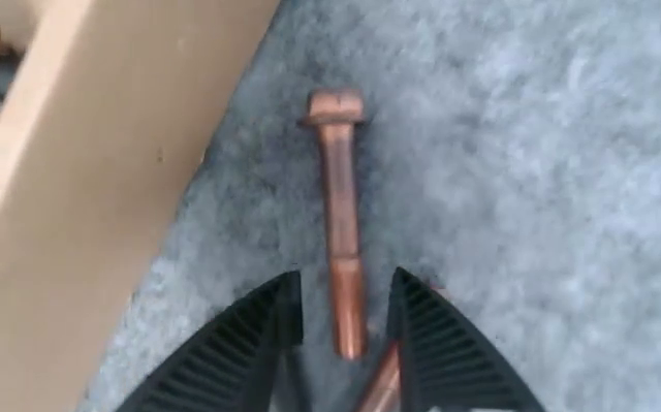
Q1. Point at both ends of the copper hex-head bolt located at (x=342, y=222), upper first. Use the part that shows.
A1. (x=332, y=89) and (x=352, y=358)

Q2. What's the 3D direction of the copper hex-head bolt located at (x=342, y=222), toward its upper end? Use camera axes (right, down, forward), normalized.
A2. (-0.07, -1.00, -0.06)

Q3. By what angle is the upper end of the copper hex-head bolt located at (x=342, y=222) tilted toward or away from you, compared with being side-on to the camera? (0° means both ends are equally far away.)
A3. Toward by 6 degrees

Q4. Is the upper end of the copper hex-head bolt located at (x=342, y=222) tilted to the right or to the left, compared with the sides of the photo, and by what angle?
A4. Left by 4 degrees

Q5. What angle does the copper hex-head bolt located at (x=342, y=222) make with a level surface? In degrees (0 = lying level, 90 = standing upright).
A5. 4 degrees

